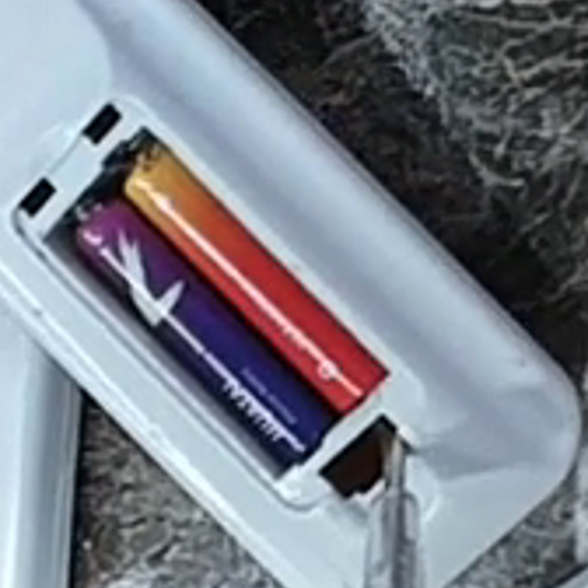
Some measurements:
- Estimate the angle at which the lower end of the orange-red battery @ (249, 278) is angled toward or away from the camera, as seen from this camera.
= 3 deg toward the camera.
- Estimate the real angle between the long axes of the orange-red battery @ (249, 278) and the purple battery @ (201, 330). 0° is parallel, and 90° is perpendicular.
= 2 deg.
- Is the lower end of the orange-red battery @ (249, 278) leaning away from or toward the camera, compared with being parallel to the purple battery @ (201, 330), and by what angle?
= 1 deg away from the camera.
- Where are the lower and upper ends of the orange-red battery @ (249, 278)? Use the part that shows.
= (364, 397) and (135, 158)
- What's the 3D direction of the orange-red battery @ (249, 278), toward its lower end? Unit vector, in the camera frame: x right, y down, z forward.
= [0.69, 0.72, -0.02]
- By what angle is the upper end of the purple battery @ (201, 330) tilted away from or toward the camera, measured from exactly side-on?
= 4 deg away from the camera.
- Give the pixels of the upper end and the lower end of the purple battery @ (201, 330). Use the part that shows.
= (92, 209) and (312, 451)
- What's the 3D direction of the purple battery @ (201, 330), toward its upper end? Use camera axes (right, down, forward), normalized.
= [-0.68, -0.74, 0.04]
